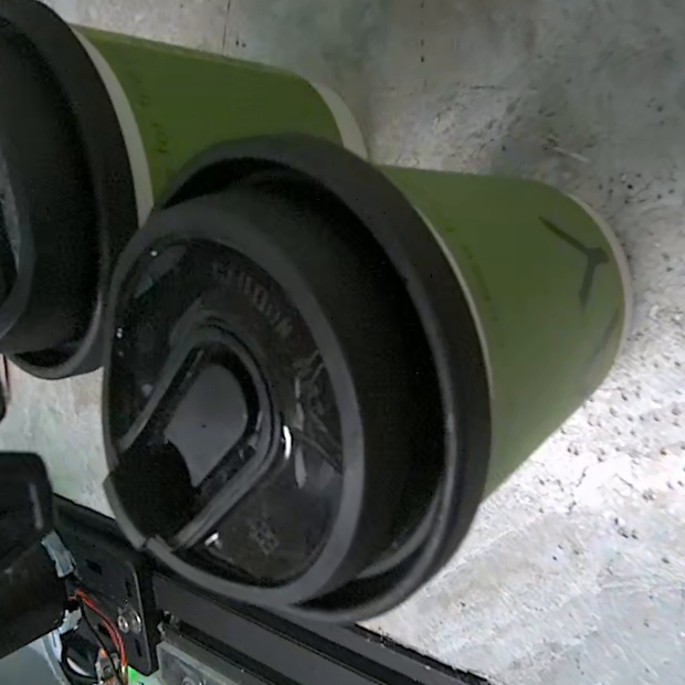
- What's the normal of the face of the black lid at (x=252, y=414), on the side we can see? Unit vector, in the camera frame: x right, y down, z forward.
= (-0.62, 0.17, -0.76)
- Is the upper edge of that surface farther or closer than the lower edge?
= closer
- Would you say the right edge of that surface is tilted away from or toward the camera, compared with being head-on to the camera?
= toward
